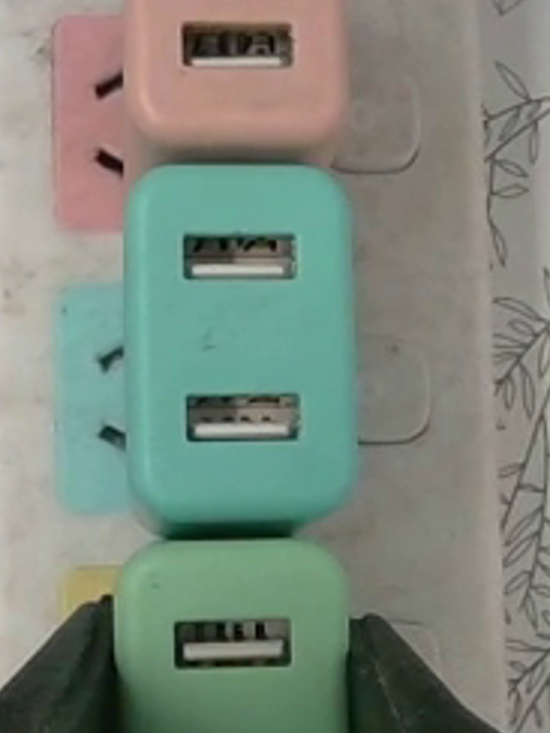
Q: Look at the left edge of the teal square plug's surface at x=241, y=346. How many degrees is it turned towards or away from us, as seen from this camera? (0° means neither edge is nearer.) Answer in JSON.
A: {"direction": "towards", "degrees": 4}
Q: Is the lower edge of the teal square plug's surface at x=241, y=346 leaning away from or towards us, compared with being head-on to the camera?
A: towards
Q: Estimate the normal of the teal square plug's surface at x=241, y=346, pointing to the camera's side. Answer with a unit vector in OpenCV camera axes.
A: x=0.09, y=-0.20, z=-0.98
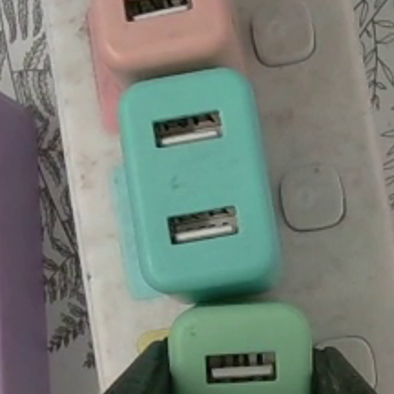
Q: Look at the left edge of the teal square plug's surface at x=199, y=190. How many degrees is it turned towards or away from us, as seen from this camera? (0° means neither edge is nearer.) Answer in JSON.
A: {"direction": "away", "degrees": 9}
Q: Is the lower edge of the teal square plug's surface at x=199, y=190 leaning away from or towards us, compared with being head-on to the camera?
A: towards
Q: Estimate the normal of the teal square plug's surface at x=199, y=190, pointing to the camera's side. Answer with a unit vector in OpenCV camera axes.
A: x=-0.15, y=-0.15, z=-0.98
